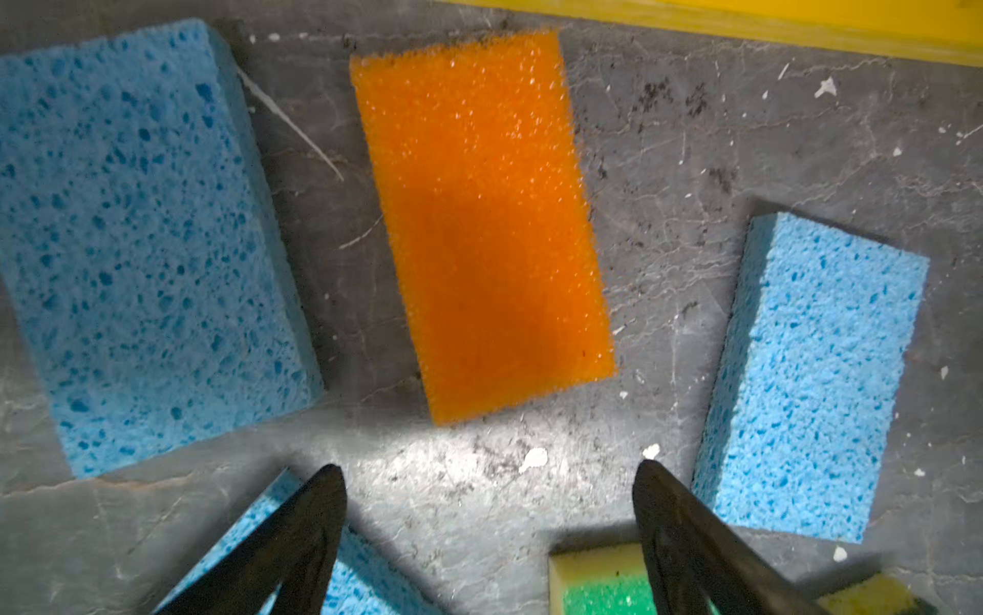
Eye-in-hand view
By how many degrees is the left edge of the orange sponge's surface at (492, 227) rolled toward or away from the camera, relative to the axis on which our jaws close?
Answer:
toward by 6°
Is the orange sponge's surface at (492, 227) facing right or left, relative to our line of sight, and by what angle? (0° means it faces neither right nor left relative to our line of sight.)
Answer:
right by 7°
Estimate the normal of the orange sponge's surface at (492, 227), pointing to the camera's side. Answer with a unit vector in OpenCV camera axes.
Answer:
[0.13, 0.10, -0.99]
